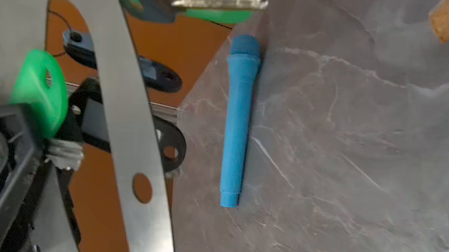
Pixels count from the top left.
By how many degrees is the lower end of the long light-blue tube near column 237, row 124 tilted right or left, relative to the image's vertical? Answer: left by 6 degrees
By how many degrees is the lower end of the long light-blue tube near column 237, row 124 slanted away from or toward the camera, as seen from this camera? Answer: toward by 6 degrees
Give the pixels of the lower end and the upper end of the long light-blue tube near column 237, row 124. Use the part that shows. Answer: column 228, row 207 and column 247, row 34
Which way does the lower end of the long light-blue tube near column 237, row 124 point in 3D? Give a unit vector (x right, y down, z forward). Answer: (-0.11, 0.99, -0.08)
